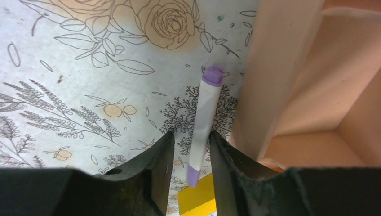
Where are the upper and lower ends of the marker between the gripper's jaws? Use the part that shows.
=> [214, 67] and [190, 186]
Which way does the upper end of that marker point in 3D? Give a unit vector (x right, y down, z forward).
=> [0.10, -0.77, -0.63]
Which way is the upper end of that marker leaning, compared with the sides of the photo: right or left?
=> Right.
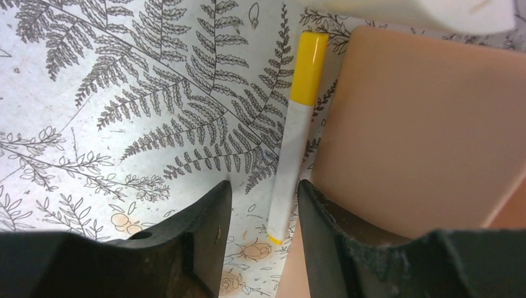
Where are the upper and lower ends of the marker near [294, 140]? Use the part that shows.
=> [315, 32] and [273, 243]
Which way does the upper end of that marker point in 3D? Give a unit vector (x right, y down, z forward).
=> [0.12, -0.86, -0.49]
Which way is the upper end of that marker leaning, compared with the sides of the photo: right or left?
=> Right.
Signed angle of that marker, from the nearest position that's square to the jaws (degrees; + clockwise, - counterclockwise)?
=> 8
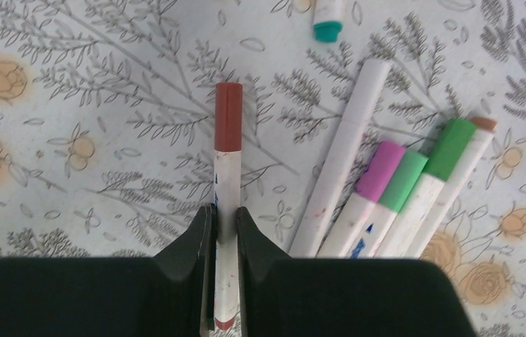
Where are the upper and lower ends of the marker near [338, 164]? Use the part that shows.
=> [378, 59] and [300, 260]
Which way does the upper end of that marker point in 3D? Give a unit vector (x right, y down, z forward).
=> [0.33, -0.94, -0.09]
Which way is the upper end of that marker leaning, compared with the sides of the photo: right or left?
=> Right.
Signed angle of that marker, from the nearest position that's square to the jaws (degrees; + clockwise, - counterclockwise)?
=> 24
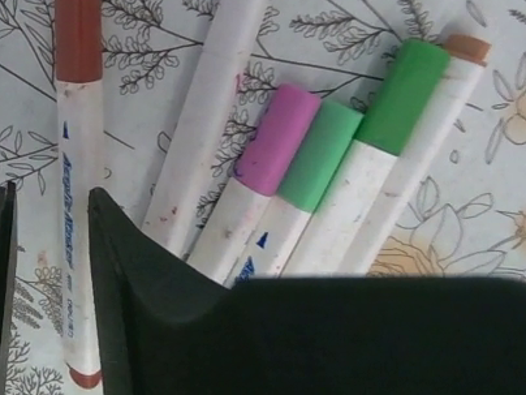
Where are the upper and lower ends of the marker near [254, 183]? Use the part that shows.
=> [304, 89] and [204, 274]
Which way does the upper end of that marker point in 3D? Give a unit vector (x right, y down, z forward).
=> [0.47, -0.87, -0.13]
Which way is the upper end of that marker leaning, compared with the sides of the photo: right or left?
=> Right.
